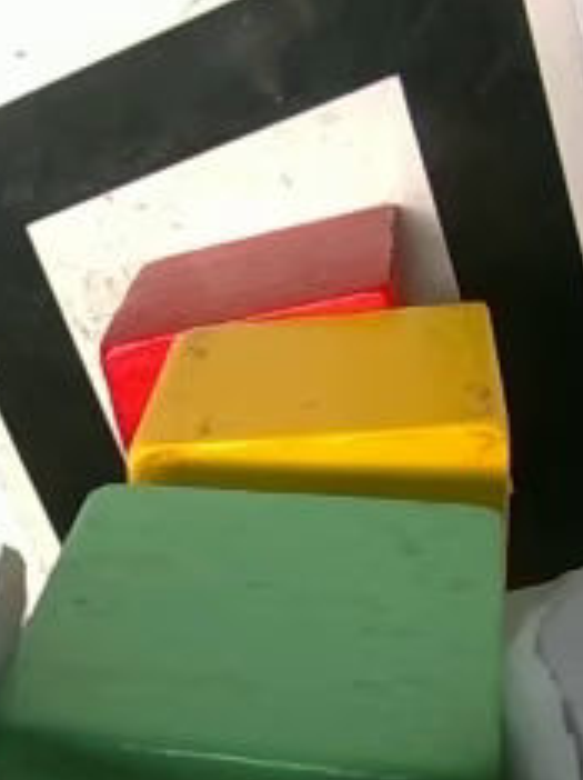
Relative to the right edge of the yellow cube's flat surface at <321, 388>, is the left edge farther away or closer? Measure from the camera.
Farther away.
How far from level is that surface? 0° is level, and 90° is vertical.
86°.
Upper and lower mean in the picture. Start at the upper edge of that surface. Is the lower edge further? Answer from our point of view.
No.
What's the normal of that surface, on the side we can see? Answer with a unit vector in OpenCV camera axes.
(-0.08, -0.91, -0.42)
